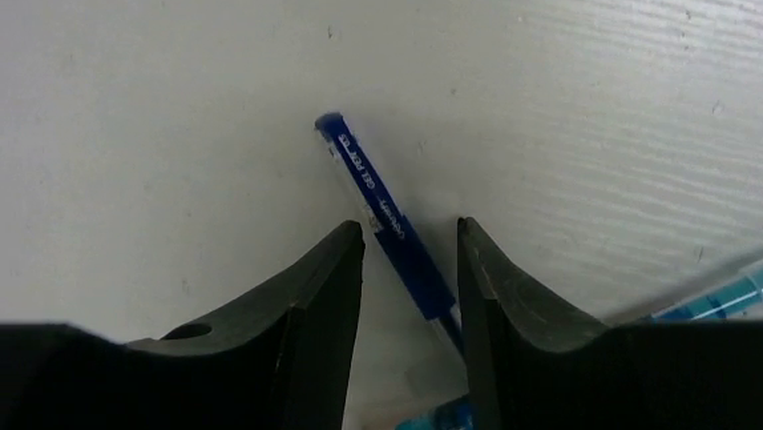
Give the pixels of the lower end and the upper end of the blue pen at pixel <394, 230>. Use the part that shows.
<464, 351> and <327, 113>

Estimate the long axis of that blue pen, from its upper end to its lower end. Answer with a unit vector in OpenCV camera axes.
[0.50, 0.86, 0.05]

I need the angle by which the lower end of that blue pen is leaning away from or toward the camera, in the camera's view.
away from the camera by 6°

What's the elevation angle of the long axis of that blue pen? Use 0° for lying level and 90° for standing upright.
1°

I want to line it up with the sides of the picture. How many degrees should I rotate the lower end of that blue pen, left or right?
turn it left by 30°

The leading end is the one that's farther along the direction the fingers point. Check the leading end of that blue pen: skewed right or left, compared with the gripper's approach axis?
left

